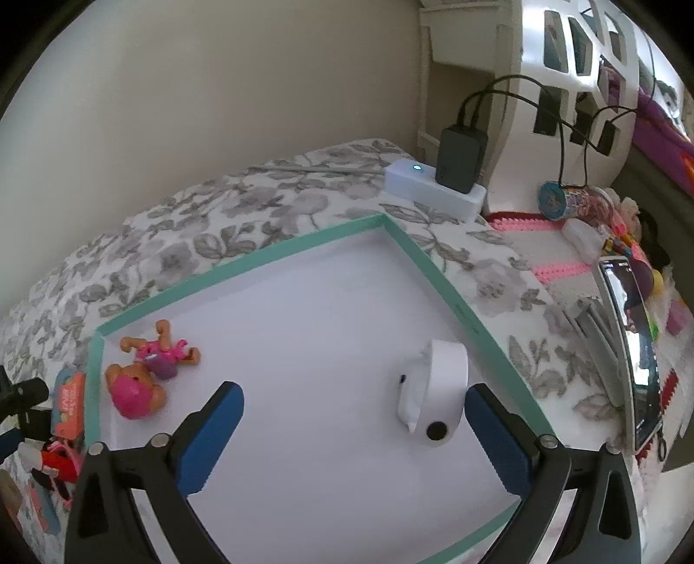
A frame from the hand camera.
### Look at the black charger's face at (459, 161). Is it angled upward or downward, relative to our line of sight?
Down

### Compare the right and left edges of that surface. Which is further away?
Left

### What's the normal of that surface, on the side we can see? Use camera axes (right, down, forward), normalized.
[-0.55, 0.68, -0.49]

